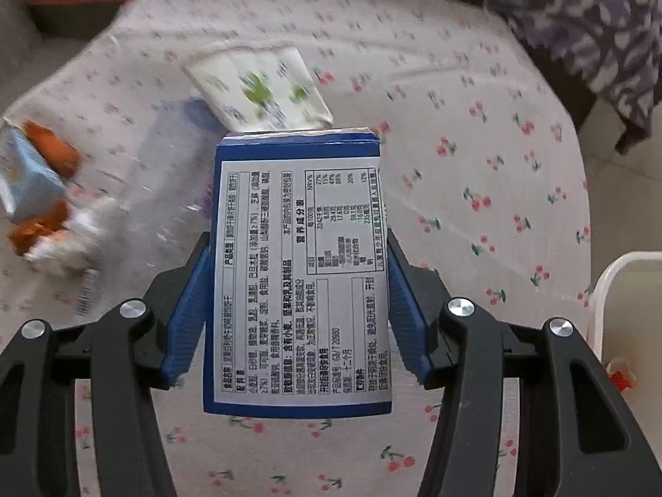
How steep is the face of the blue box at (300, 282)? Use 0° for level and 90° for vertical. 12°
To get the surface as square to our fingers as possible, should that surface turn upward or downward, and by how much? Turn it 40° down
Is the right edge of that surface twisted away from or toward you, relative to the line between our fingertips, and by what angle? 3° toward
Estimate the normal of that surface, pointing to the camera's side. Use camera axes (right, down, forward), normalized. x=0.03, y=-0.17, z=-0.99
